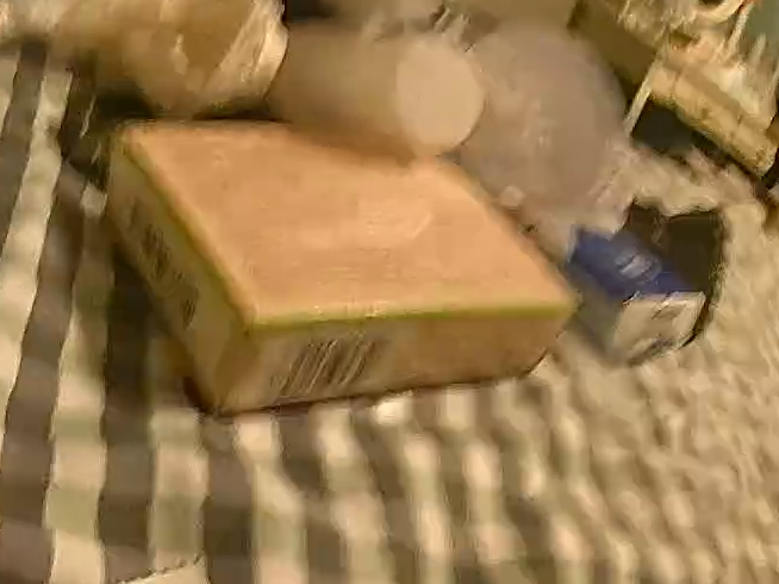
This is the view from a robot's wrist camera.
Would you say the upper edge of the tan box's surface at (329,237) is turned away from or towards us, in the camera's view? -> Away
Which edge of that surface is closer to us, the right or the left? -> Left
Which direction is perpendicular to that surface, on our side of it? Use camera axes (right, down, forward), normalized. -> x=0.41, y=-0.73, z=-0.55
